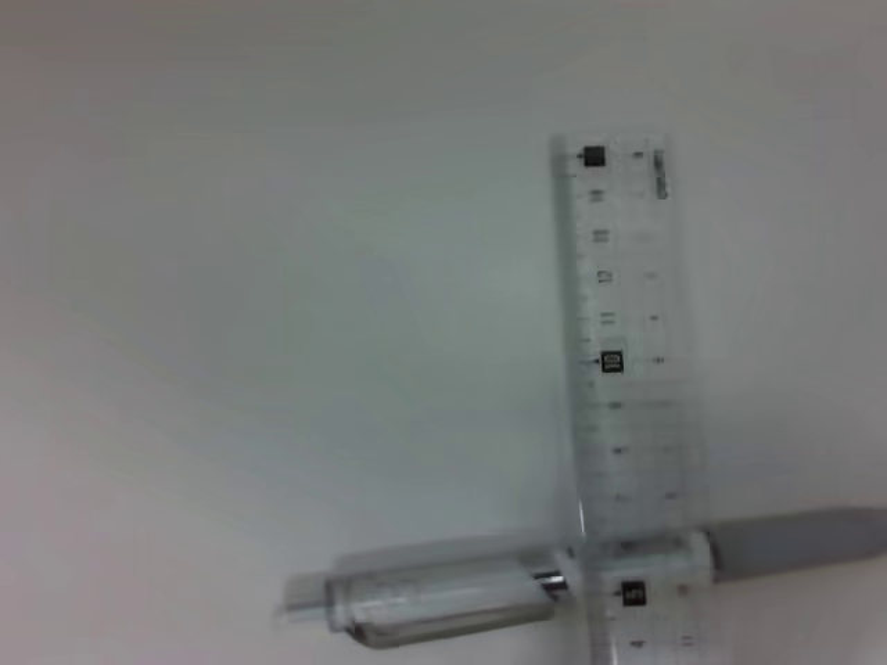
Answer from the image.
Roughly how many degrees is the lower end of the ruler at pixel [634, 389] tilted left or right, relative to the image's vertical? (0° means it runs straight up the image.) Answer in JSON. {"direction": "right", "degrees": 4}
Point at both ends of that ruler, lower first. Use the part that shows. [654, 664] and [616, 129]
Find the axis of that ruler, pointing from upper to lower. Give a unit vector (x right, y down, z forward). (0.04, 0.99, -0.14)
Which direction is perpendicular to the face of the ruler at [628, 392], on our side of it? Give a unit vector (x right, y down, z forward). (0.08, -0.14, -0.99)
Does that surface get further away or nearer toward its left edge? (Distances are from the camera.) nearer
